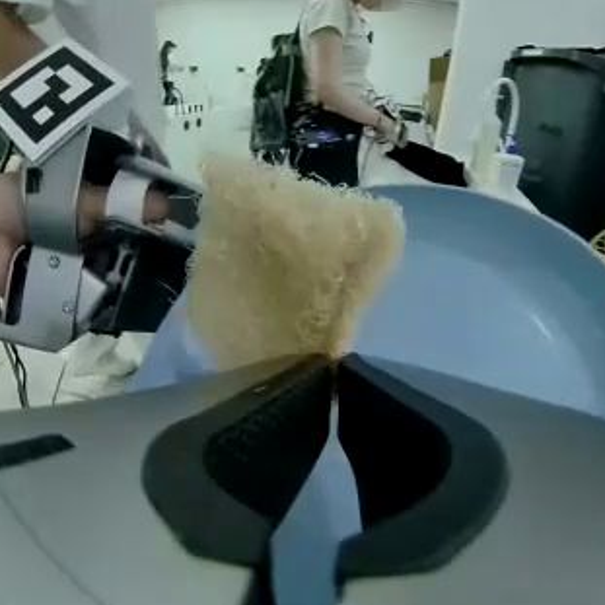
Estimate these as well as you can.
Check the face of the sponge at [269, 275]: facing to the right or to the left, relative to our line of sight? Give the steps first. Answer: Normal (right, down, forward): [-0.44, 0.46, -0.77]
Result: Left
